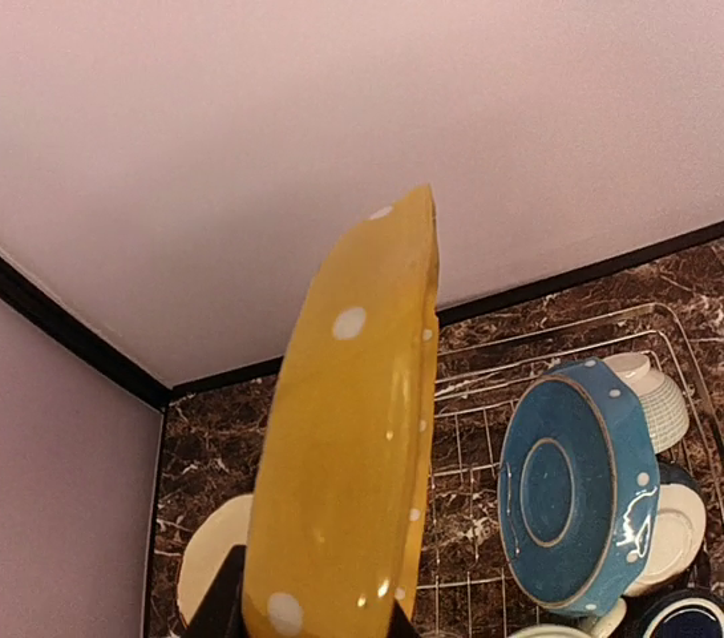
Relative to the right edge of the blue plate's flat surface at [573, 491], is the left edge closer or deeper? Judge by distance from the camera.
deeper
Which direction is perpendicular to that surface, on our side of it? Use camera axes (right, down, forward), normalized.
[-0.99, -0.06, -0.15]
